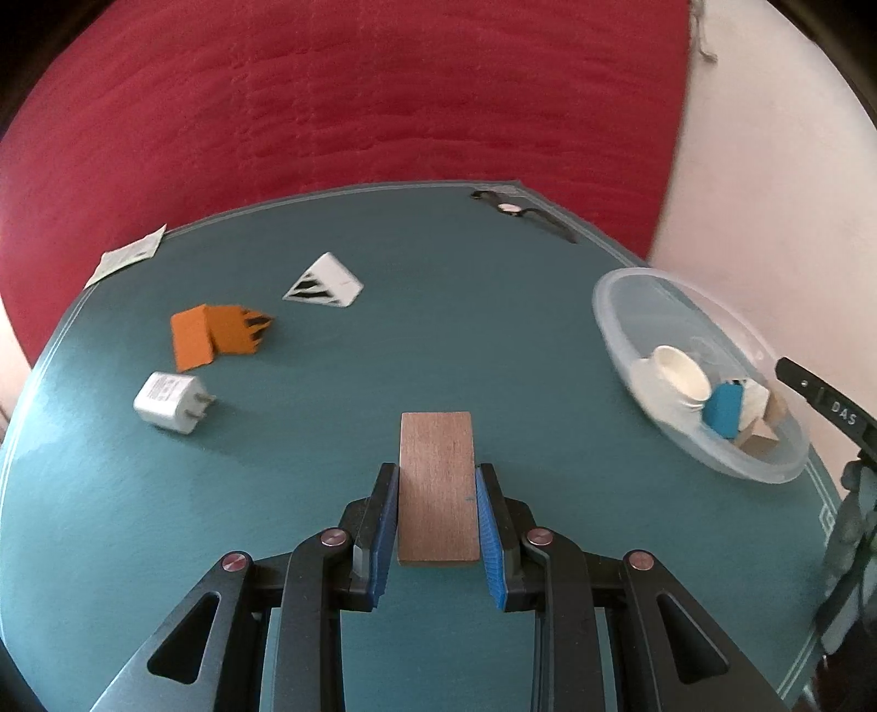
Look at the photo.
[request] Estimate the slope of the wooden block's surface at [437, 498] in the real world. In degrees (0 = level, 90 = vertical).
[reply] 8 deg
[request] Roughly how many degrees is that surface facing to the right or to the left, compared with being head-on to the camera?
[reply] 0 deg
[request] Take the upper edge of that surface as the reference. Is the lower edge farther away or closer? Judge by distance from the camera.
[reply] closer
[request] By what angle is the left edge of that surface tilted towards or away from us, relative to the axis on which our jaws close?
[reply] 1 deg away
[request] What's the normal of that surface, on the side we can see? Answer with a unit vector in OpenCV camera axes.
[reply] [0.00, -0.63, -0.77]
